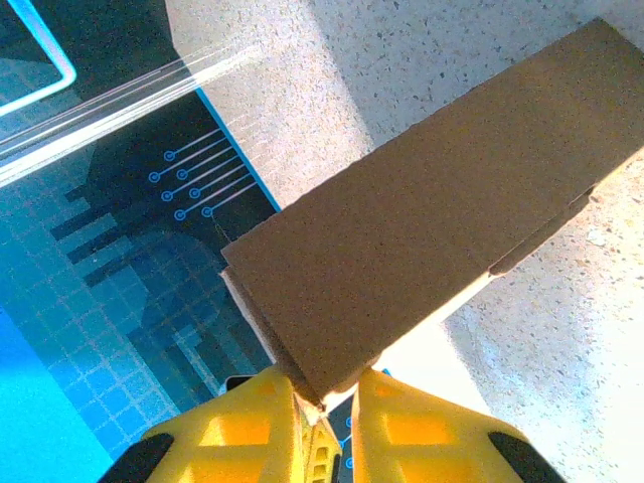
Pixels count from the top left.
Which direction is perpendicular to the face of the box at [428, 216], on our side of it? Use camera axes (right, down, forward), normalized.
x=0.01, y=-0.37, z=-0.93
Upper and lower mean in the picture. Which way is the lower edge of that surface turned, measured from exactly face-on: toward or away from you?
toward
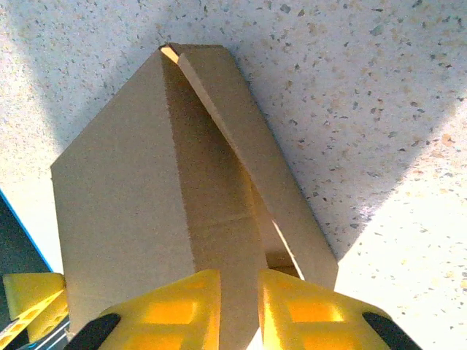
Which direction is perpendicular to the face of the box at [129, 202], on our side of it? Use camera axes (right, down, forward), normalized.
x=-0.67, y=0.07, z=-0.74
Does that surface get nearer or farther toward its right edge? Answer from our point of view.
nearer
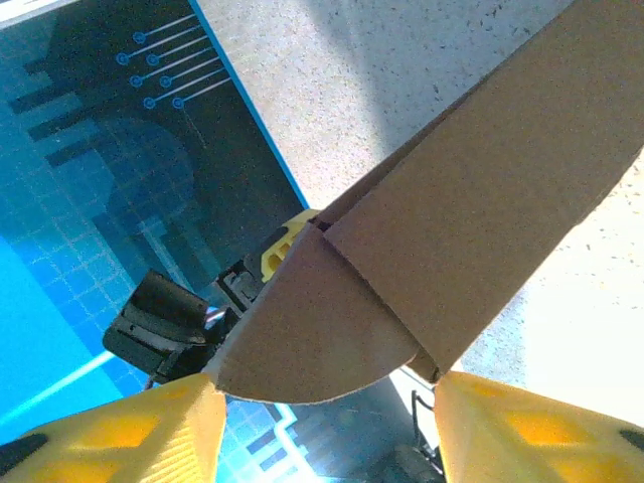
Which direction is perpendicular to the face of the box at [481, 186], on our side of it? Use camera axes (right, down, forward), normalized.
x=0.23, y=-0.10, z=-0.97
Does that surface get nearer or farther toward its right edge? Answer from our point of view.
farther
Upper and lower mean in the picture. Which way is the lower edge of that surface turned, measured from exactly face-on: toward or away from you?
toward
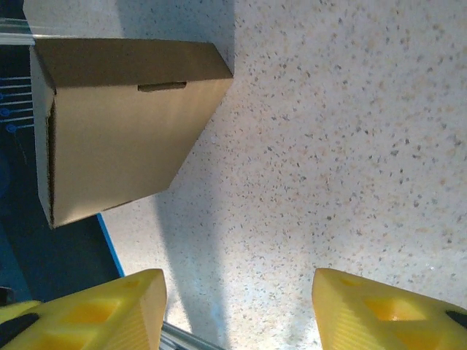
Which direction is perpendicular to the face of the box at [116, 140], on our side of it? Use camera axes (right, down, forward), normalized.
x=0.55, y=0.80, z=-0.26
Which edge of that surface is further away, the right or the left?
right
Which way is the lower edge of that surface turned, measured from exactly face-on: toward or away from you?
away
